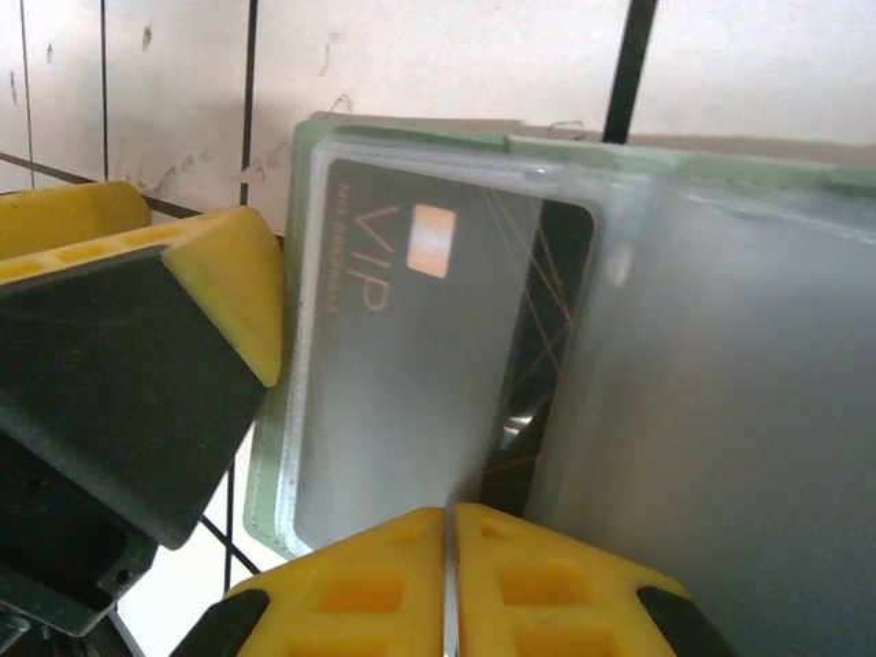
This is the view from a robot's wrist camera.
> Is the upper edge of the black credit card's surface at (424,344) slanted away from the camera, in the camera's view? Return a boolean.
false
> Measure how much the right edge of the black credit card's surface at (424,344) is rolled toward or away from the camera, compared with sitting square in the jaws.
toward by 38 degrees
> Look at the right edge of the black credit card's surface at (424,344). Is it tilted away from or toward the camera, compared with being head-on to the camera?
toward
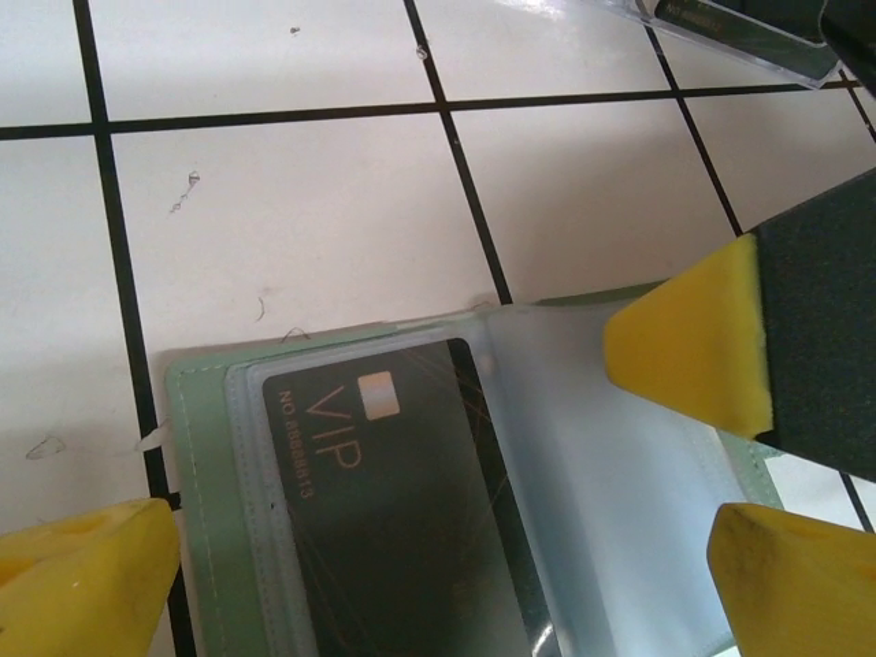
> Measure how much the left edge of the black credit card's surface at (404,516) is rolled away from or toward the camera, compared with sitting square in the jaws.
toward by 16 degrees
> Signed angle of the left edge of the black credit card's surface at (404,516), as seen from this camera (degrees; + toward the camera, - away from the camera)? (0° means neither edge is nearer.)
12
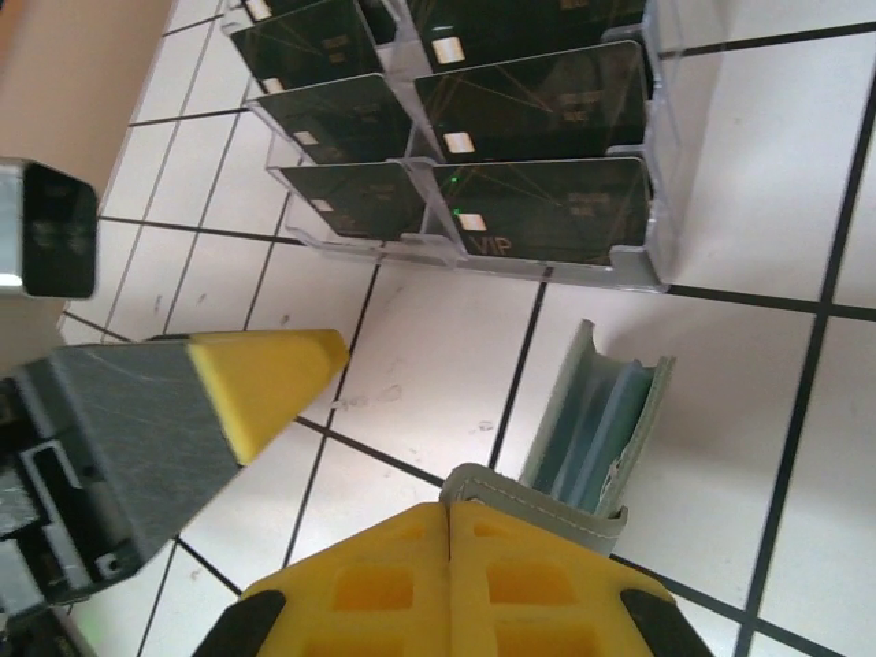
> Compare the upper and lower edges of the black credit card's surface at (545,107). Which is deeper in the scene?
lower
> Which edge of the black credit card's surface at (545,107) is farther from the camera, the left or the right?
left
